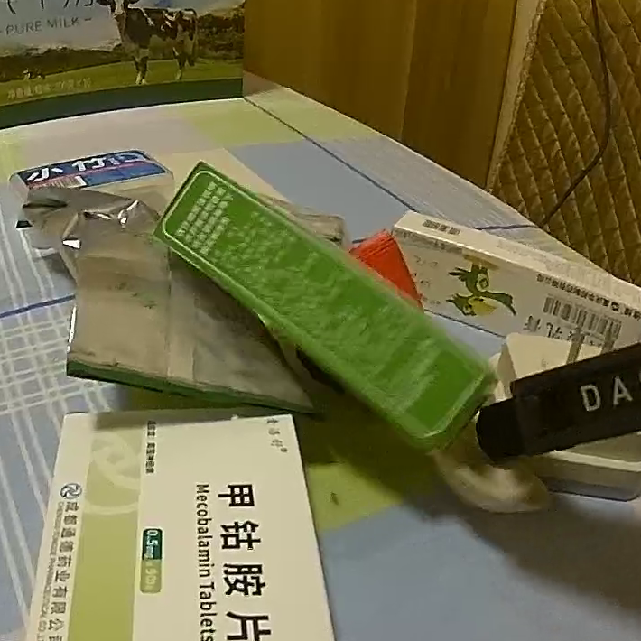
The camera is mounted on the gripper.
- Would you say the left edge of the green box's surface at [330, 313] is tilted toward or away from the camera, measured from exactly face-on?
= Away
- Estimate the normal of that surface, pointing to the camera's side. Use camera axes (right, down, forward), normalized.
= [-0.26, -0.10, -0.96]
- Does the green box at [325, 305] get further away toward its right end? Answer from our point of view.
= No
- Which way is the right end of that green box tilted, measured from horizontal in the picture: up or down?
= Down
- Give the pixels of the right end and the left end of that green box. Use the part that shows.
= [471, 422] and [171, 198]
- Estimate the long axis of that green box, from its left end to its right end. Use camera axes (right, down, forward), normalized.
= [0.77, 0.58, -0.27]
